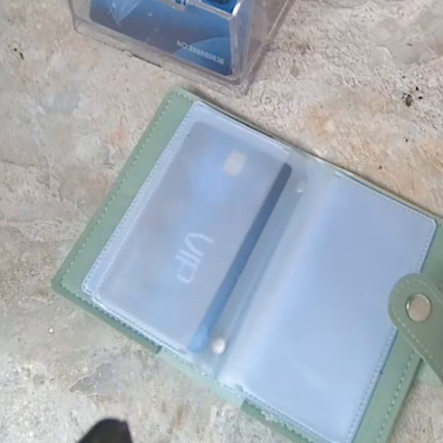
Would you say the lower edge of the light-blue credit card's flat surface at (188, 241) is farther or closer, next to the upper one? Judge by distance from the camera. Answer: Closer
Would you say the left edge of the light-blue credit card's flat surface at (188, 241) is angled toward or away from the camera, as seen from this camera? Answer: Away
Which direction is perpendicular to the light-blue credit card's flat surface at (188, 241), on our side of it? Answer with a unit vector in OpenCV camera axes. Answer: (-0.25, -0.25, -0.94)
